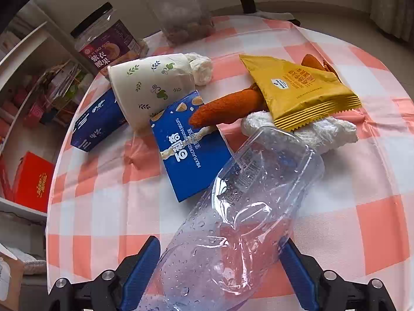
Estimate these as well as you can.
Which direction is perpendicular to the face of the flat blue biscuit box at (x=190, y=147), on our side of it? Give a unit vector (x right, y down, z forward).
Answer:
(-0.29, -0.43, -0.86)
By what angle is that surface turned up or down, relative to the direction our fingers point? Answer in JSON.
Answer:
{"direction": "up", "degrees": 29}
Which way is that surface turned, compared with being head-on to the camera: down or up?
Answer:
up
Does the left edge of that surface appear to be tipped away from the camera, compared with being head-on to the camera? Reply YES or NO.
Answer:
YES
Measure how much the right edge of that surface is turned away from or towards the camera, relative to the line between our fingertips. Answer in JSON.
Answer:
{"direction": "towards", "degrees": 13}
